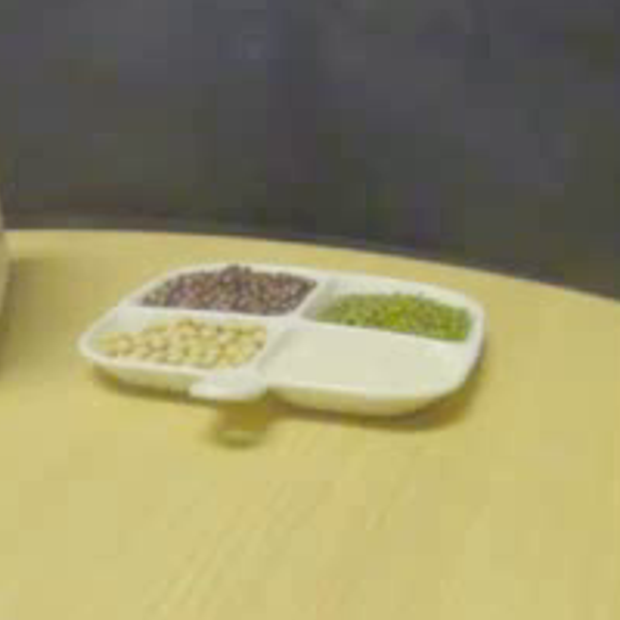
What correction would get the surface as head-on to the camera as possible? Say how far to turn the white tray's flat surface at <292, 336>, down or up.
turn it 66 degrees down
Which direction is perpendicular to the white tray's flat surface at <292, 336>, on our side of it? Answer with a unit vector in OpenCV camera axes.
[0.07, -0.92, -0.38]
